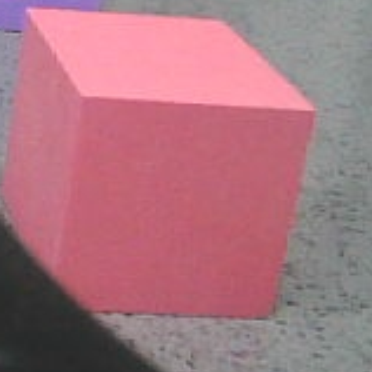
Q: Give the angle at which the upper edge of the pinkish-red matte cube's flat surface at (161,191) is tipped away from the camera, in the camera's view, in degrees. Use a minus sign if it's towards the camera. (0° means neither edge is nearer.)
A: -31
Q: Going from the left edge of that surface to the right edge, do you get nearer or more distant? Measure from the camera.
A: more distant
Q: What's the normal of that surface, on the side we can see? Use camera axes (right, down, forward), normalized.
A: (0.29, 0.49, -0.82)
